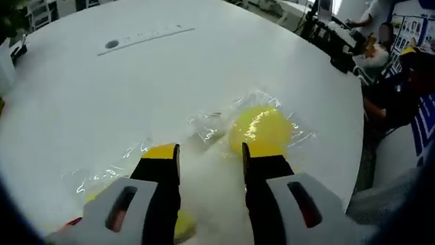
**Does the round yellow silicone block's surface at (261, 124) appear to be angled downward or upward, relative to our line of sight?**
Up.

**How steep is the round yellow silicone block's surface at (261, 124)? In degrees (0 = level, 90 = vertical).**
3 degrees.

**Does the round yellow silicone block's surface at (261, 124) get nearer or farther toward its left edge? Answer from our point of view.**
Nearer.

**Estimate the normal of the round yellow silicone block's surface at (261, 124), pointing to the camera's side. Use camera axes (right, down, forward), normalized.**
(0.16, -0.49, -0.86)

